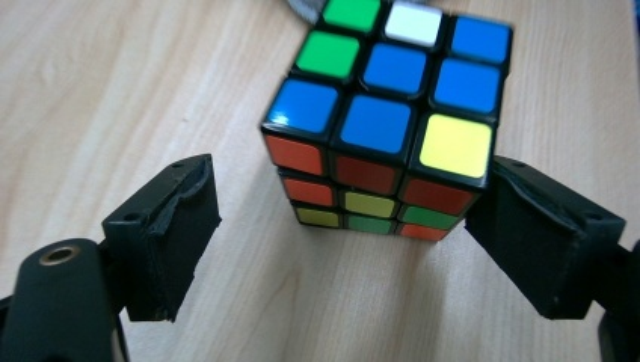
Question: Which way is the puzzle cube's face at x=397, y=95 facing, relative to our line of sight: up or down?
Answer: up

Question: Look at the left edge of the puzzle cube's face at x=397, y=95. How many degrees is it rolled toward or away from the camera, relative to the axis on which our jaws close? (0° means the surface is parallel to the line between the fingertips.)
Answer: 1° toward

